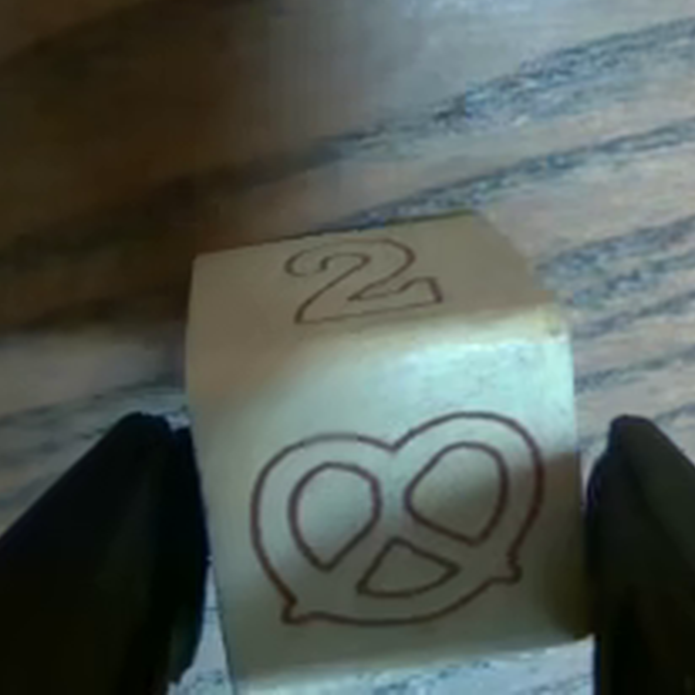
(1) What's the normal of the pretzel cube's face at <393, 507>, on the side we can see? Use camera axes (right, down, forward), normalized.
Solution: x=0.08, y=0.29, z=-0.95
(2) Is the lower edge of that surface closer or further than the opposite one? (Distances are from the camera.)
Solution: Further.
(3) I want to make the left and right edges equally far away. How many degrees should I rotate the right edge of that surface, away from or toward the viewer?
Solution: Turn it 8° toward the viewer.
